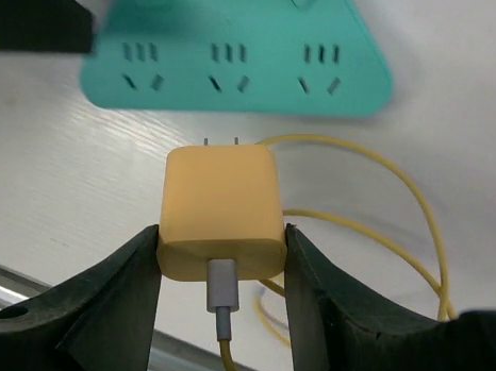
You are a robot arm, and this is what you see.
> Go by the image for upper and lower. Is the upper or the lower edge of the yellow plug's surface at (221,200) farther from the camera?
Upper
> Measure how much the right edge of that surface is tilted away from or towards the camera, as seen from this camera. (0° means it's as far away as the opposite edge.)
Towards by 3°
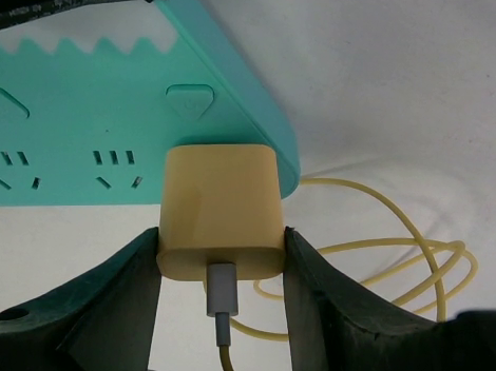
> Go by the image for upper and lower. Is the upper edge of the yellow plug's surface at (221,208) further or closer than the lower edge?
Further
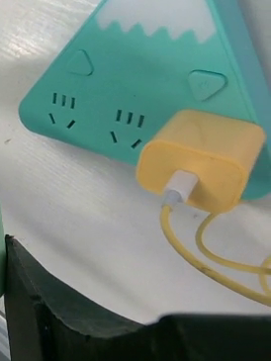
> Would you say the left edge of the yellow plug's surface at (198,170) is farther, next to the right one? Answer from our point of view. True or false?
True
